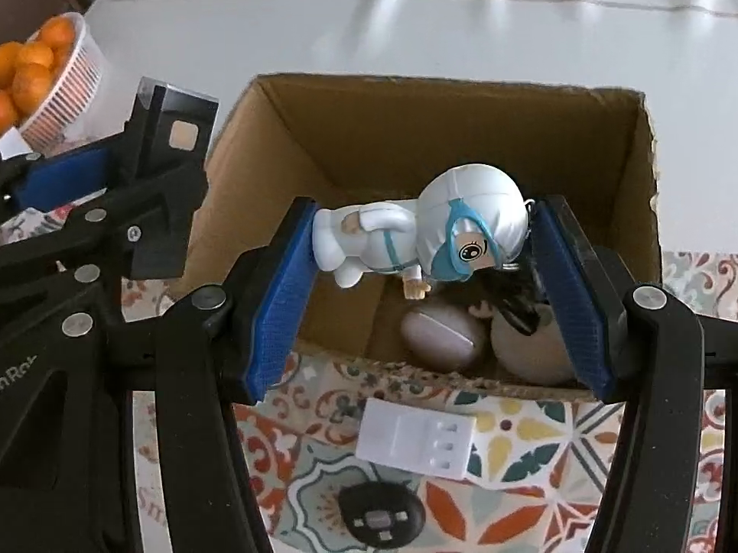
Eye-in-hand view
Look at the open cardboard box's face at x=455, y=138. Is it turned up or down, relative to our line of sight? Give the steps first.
Normal (right, down, forward): x=-0.28, y=0.93, z=-0.22
Result: down
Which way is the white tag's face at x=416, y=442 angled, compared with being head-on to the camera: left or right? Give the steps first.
Normal (right, down, forward): x=-0.31, y=-0.25, z=-0.92
Result: left
